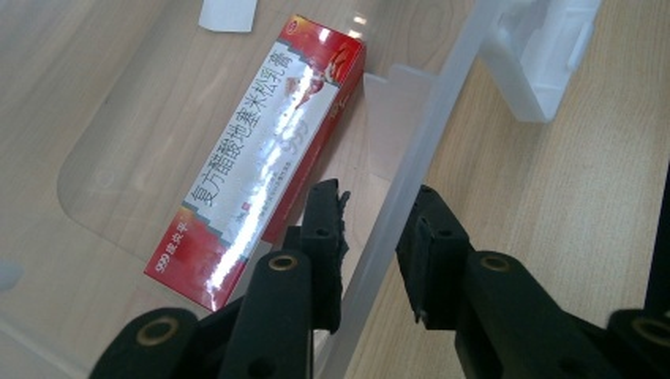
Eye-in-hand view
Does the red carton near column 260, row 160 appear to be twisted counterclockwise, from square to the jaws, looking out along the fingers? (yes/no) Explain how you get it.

Ends: upper column 330, row 22; lower column 189, row 300
Axis, lower to upper (right, down, forward): (0.43, -0.90, 0.11)
Fingers: (0.00, -0.30, 0.95)
Result: No.

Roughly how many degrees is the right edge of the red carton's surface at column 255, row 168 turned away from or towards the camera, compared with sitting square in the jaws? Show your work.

Normal (right, down, forward): (-0.15, -0.19, -0.97)
Line between the fingertips: (1.00, 0.00, 0.00)
Result: Towards by 8°.

